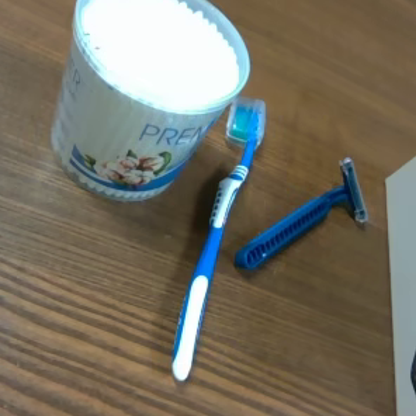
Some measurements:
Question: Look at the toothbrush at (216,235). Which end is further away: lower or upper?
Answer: The upper end

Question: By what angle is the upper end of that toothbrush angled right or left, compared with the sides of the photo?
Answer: 17° right

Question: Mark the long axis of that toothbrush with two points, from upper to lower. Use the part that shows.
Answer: (257,99) and (172,378)

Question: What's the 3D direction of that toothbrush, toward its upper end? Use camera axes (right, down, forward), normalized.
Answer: (0.26, -0.76, 0.60)

